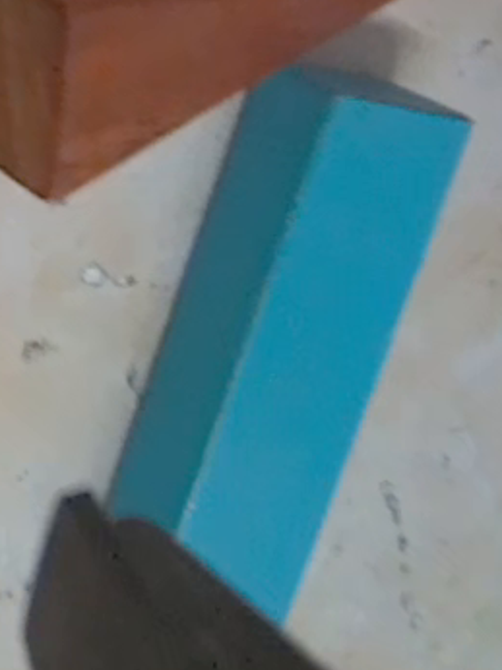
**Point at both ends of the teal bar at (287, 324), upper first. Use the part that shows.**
(374, 80) and (199, 574)

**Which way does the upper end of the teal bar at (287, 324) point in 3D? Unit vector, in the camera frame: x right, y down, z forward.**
x=0.36, y=-0.89, z=-0.29

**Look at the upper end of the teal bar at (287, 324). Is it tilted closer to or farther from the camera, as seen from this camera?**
closer to the camera

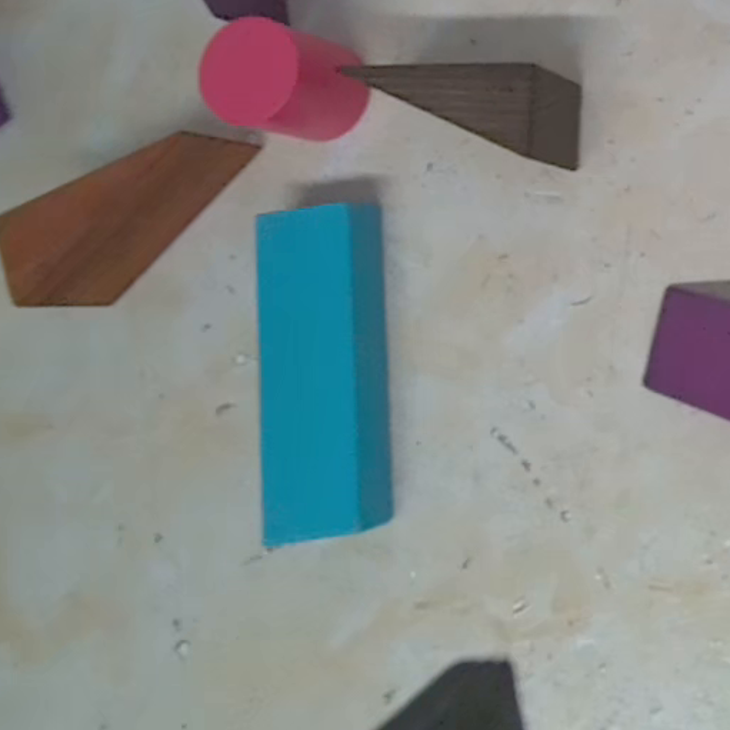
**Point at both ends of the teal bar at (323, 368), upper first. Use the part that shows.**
(317, 206) and (330, 538)

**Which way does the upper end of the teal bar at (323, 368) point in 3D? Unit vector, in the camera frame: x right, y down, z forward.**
x=-0.09, y=-1.00, z=0.02

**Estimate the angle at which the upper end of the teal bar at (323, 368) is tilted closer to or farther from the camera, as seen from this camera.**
1 degree farther from the camera

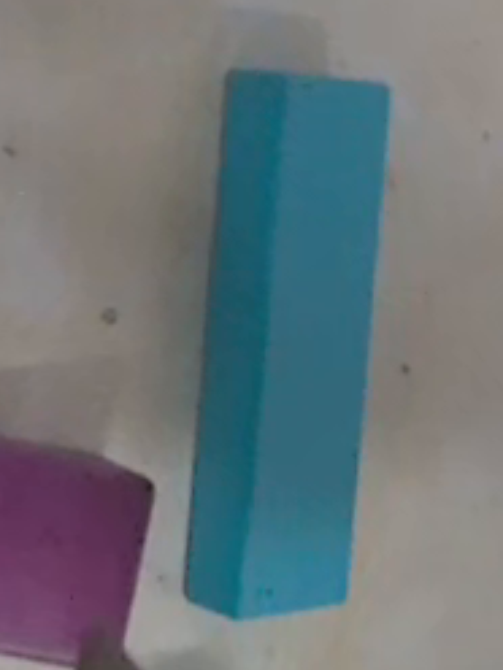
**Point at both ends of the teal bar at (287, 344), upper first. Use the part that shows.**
(313, 74) and (261, 622)

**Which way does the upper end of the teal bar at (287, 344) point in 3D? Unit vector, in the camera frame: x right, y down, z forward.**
x=0.11, y=-0.99, z=-0.10

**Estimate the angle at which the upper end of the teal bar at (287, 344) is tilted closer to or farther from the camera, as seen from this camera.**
6 degrees closer to the camera

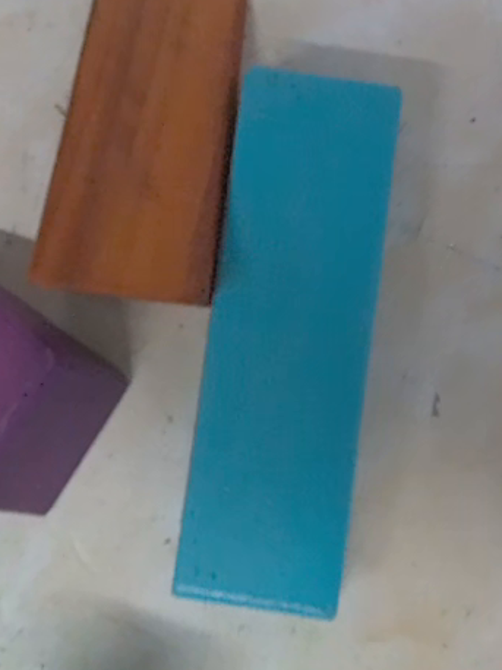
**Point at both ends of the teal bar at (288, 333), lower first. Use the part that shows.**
(253, 608) and (320, 75)

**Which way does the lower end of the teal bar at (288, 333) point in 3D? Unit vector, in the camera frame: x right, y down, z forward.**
x=-0.13, y=0.99, z=0.03

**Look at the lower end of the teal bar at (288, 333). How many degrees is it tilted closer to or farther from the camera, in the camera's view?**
1 degree farther from the camera

